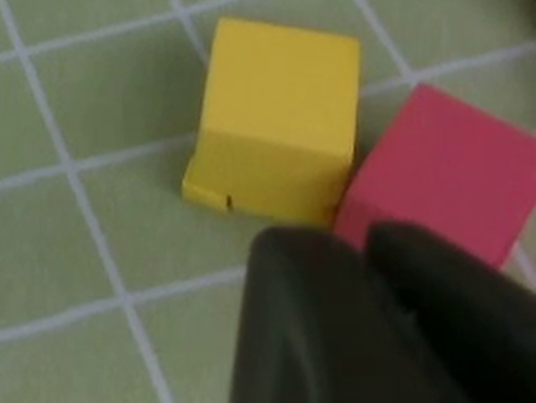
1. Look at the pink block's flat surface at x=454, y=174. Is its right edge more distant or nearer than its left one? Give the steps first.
Normal (right, down, forward): x=0.12, y=-0.44, z=-0.89
Result: more distant
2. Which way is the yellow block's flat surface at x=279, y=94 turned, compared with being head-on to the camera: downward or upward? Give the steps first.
Normal (right, down, forward): x=0.12, y=-0.47, z=-0.88
Result: upward
